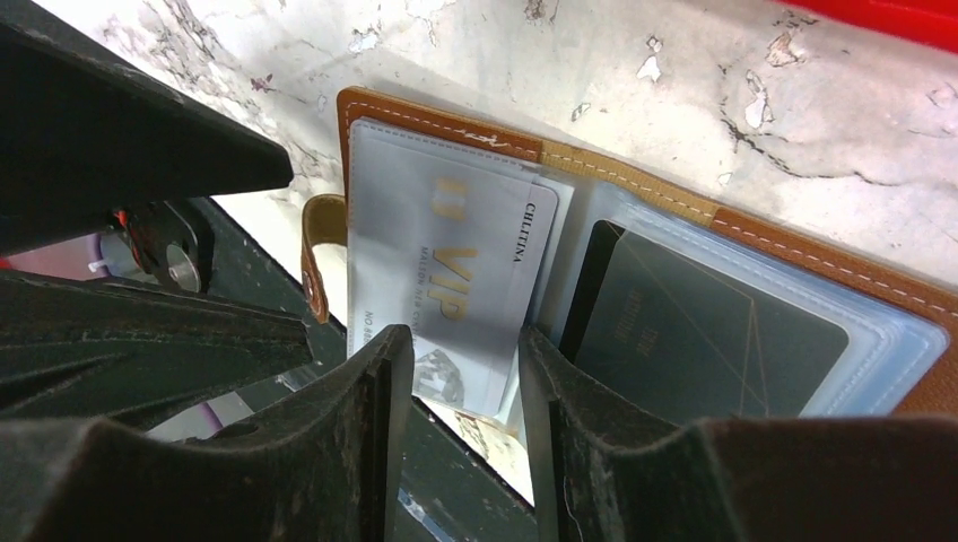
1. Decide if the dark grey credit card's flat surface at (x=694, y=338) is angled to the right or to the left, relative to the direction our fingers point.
Left
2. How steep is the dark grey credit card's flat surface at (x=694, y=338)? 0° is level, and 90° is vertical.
4°
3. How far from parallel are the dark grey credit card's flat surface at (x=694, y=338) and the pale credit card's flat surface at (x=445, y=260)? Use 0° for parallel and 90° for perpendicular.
19°
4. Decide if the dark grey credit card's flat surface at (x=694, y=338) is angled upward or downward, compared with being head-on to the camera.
Down
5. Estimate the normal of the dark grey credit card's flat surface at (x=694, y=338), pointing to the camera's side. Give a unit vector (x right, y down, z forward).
x=-0.54, y=0.33, z=-0.77
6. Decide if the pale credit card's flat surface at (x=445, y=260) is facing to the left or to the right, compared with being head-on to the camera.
Left
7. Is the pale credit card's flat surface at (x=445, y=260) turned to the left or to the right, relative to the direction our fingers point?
Left
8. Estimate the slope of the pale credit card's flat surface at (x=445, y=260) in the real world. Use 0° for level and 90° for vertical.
19°
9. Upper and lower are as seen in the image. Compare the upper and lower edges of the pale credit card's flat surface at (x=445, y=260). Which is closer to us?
Upper
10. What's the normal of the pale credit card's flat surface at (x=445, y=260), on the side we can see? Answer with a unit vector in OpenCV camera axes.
x=-0.28, y=0.51, z=-0.82
